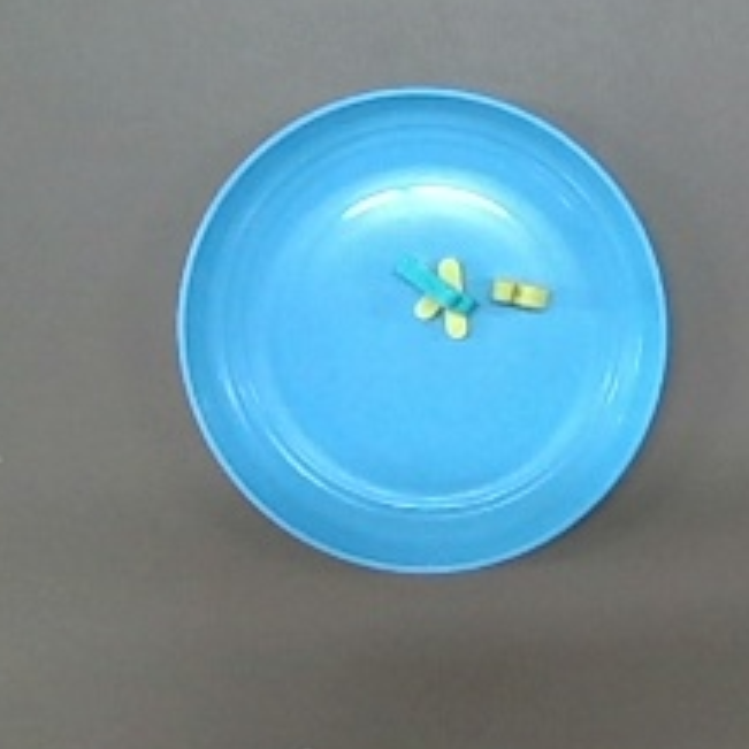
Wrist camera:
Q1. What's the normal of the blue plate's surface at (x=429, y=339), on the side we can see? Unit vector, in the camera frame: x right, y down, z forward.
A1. [-0.12, 0.13, -0.98]

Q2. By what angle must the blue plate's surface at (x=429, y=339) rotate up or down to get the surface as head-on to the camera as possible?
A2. turn it 6° up

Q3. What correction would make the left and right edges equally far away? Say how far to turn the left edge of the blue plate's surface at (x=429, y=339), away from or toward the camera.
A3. turn it 5° toward the camera

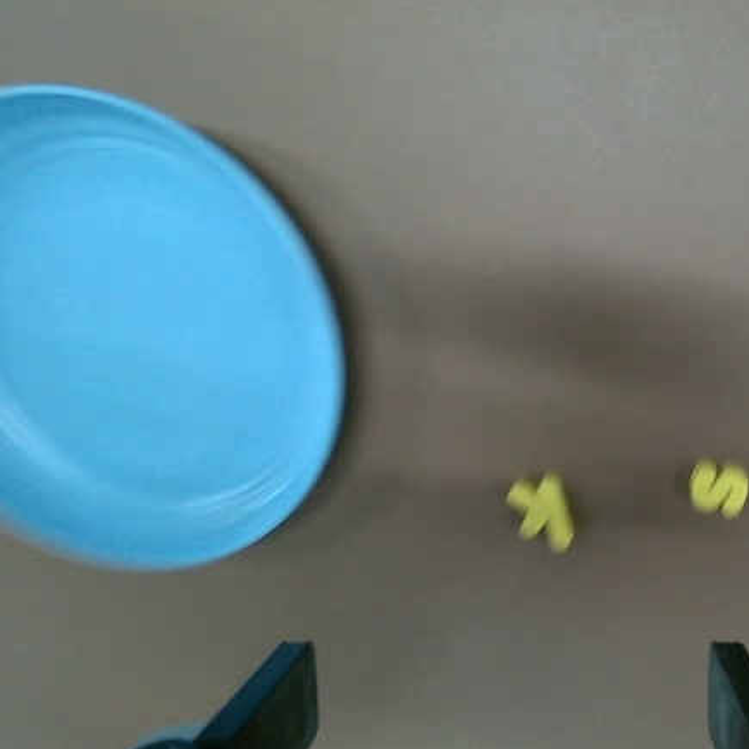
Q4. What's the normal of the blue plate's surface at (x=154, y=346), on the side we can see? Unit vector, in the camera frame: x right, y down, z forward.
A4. [-0.33, 0.26, -0.91]

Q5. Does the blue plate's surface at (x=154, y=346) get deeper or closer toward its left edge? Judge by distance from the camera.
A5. deeper

